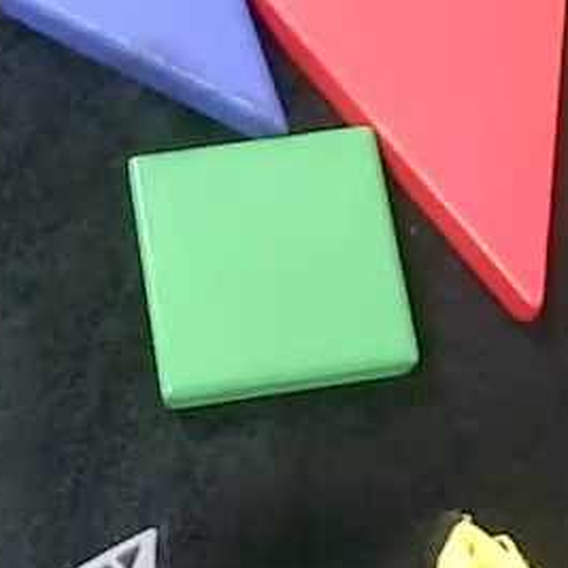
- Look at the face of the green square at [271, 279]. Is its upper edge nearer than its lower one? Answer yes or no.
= no
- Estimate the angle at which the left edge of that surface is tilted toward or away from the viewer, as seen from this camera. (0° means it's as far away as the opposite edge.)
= 3° toward the viewer
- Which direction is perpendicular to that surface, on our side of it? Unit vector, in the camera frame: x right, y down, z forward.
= [0.07, -0.23, -0.97]
